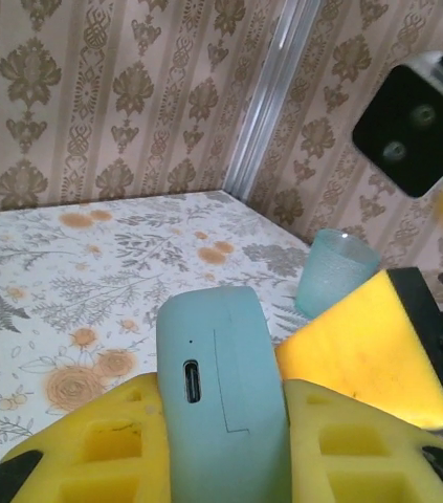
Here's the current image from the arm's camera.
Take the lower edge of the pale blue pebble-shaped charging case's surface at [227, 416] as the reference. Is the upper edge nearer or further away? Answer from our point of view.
Further away.
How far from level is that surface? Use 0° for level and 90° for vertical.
31 degrees.
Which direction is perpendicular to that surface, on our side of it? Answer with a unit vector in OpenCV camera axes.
(-0.01, -0.60, -0.80)
